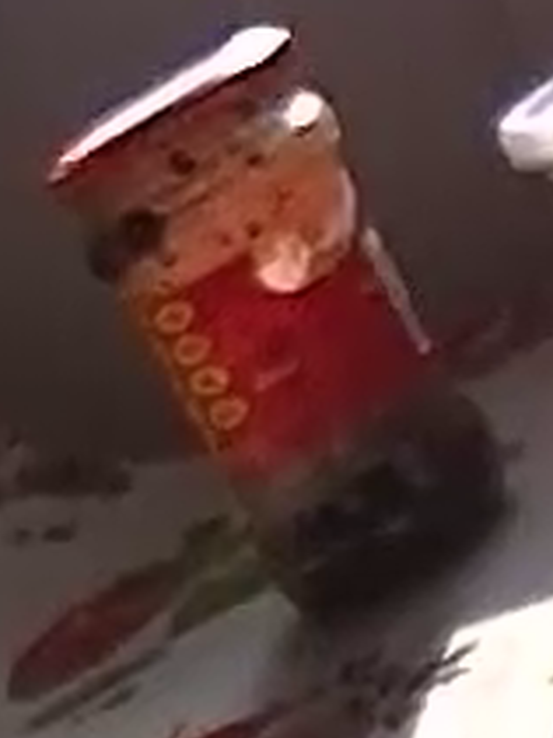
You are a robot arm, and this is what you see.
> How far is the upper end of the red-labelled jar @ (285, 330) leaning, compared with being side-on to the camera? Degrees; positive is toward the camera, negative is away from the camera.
11
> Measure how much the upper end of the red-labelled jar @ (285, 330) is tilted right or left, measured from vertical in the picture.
left by 27°
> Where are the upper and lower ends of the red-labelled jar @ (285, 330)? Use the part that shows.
(161, 80) and (419, 579)
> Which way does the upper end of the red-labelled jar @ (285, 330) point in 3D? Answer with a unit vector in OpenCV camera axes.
(-0.49, -0.85, -0.20)
